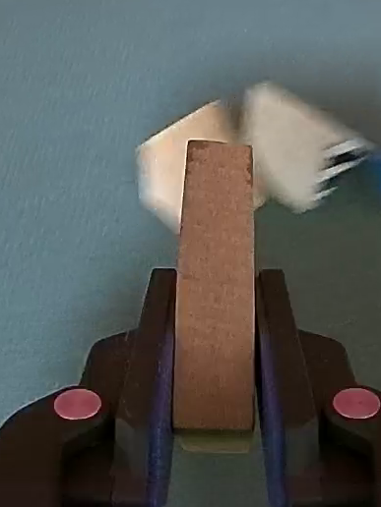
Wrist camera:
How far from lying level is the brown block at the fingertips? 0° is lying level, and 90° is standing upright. 9 deg
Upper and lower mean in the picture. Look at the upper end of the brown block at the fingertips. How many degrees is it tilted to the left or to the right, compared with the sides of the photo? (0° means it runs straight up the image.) 1 deg right
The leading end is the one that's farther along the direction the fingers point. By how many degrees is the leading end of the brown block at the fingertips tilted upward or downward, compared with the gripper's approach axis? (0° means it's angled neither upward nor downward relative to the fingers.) 38 deg up
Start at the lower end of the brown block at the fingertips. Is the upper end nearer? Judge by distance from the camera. No
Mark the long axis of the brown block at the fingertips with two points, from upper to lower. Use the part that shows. (217, 141) and (212, 432)
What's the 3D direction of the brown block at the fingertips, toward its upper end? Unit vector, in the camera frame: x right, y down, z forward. [0.04, -0.91, 0.41]
